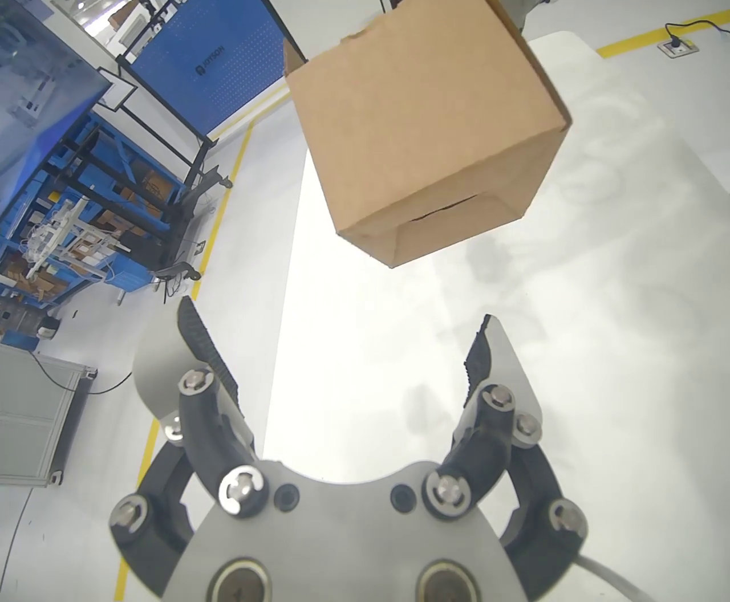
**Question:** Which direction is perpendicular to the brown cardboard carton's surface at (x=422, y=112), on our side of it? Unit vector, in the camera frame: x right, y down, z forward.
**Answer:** (-0.34, -0.02, -0.94)

